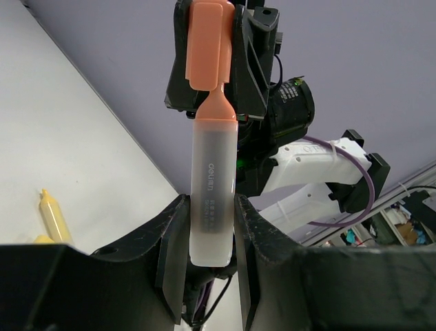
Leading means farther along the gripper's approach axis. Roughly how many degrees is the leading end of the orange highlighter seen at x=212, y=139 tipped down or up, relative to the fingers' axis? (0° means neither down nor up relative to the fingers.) up by 45 degrees
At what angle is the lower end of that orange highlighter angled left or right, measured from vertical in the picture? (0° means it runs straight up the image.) right by 1 degree
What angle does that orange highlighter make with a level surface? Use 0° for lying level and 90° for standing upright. 35 degrees
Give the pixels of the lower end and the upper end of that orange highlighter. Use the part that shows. x=215, y=266 and x=209, y=0
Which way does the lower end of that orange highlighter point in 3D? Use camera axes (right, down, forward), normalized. [0.02, 1.00, 0.10]
